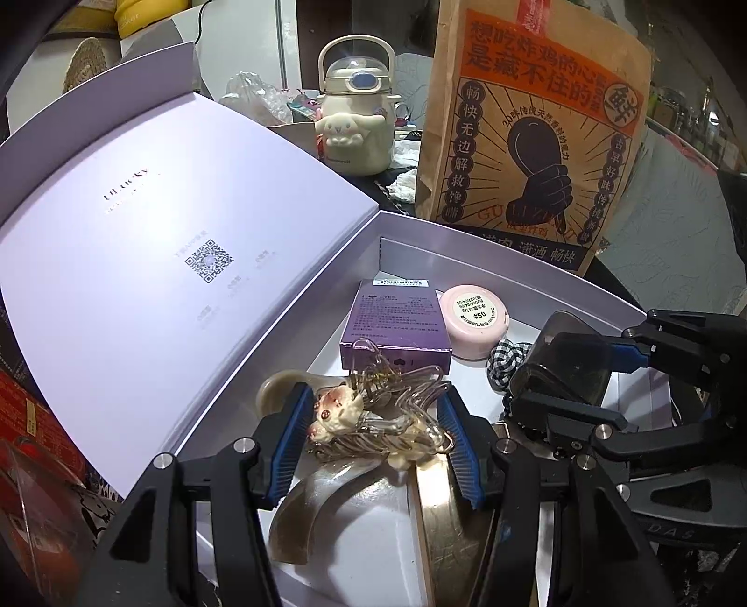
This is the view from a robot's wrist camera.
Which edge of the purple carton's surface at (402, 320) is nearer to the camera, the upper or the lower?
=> the lower edge
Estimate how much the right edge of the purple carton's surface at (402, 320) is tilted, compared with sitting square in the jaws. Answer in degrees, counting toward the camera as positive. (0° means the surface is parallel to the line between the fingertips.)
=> 0
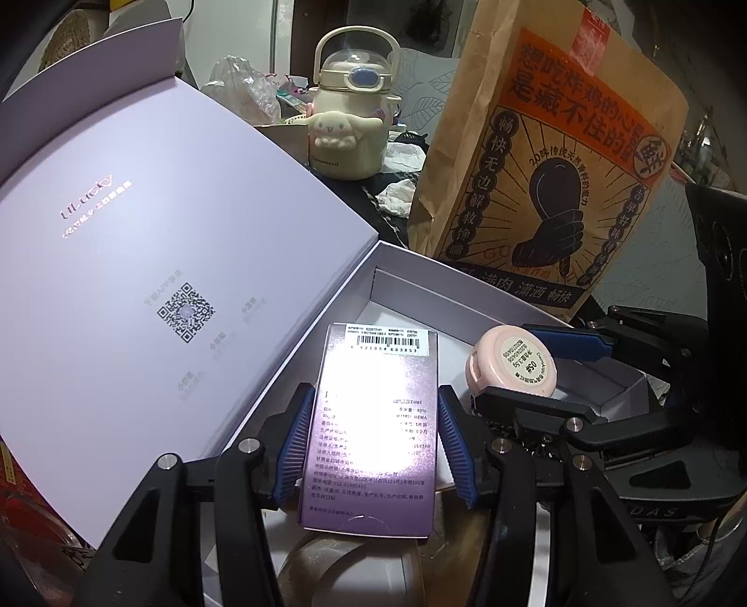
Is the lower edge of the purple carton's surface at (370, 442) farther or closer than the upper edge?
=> closer
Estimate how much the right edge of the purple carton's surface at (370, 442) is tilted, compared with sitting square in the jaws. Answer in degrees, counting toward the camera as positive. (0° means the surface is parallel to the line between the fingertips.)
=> -1
